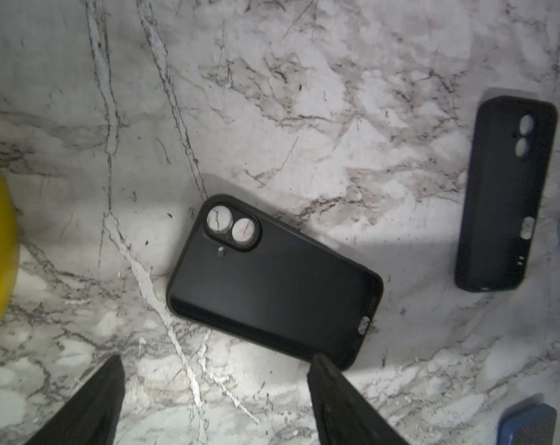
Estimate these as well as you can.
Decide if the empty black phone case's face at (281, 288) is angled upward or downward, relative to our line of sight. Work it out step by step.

Normal (right, down, forward): x=0.49, y=0.13, z=-0.86
Result: down

